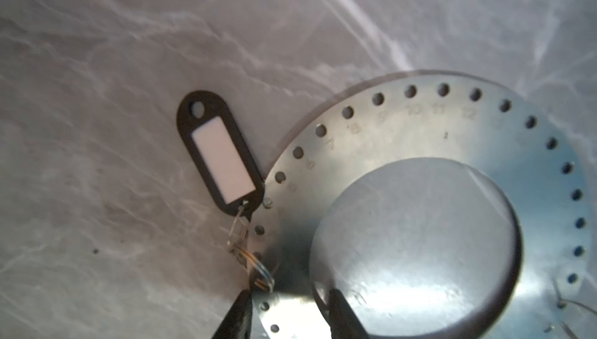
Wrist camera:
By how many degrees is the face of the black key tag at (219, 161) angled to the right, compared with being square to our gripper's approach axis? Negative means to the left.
-4

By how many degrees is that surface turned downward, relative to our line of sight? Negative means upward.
7

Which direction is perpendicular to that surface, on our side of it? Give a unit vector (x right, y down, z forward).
[-0.02, 0.14, -0.99]

